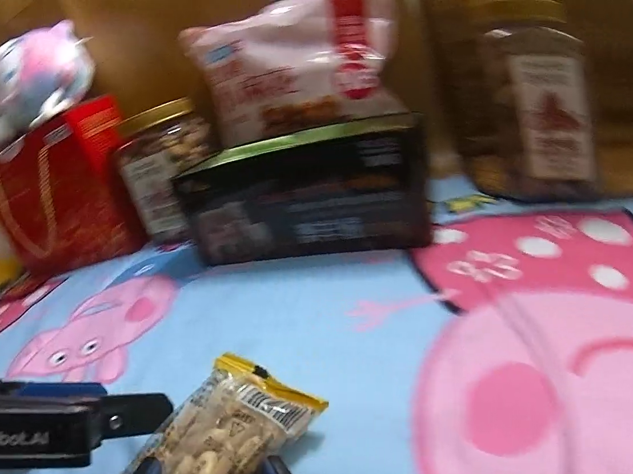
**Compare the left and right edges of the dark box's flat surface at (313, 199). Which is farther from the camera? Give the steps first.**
Normal (right, down, forward): x=-0.28, y=0.37, z=-0.88
Result: left

